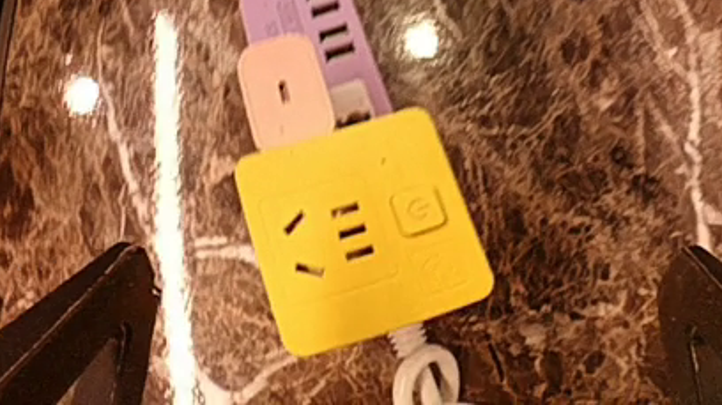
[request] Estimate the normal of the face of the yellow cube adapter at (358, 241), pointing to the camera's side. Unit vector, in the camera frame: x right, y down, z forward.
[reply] (-0.02, -0.20, -0.98)
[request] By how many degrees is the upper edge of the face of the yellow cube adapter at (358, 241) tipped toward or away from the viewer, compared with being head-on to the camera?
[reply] away by 8 degrees
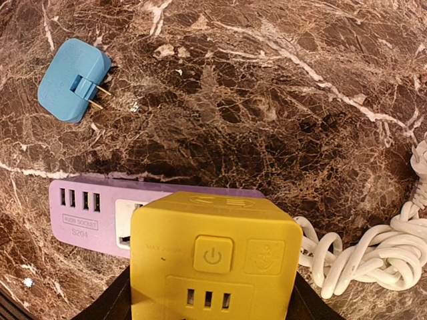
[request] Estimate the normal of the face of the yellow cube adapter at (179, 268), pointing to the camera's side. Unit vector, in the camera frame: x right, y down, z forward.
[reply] (-0.06, -0.03, -1.00)
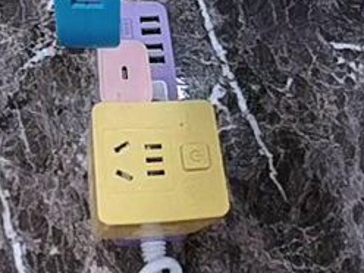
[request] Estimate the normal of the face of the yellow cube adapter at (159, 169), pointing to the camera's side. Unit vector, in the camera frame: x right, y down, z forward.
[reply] (0.19, -0.32, -0.93)
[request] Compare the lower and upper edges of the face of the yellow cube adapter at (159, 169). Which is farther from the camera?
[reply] upper
